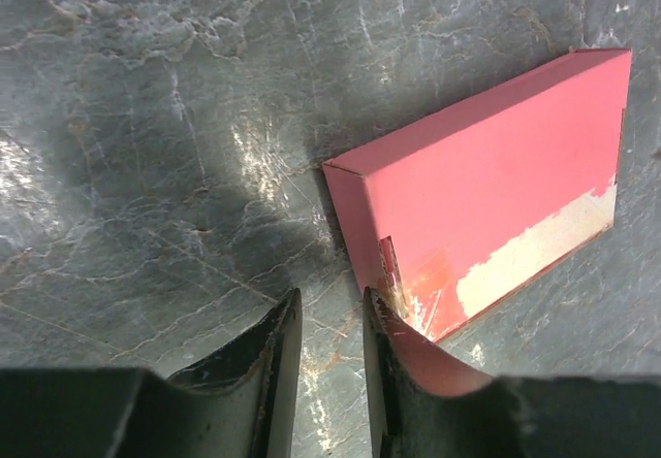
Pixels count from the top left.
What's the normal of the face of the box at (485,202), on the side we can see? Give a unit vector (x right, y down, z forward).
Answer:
[0.46, 0.29, -0.84]
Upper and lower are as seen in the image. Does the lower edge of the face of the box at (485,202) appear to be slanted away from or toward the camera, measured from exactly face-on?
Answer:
Away from the camera.
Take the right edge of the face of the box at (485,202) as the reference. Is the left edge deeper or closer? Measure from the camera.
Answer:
Closer.
